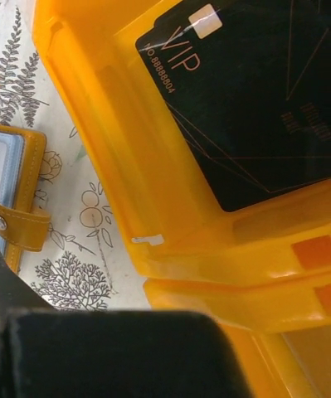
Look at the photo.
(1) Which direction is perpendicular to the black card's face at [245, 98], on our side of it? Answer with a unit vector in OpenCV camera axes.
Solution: (-0.18, 0.08, -0.98)
